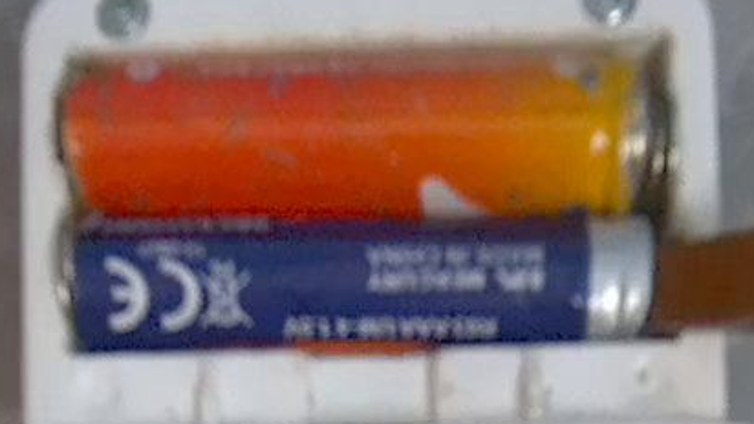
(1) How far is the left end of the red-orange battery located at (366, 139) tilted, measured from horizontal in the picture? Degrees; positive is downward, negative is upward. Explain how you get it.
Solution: Ends: left (60, 143); right (670, 135)
Result: 1
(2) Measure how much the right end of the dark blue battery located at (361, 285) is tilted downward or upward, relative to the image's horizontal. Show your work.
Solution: Ends: right (648, 281); left (69, 288)
Result: Upward by 1 deg.
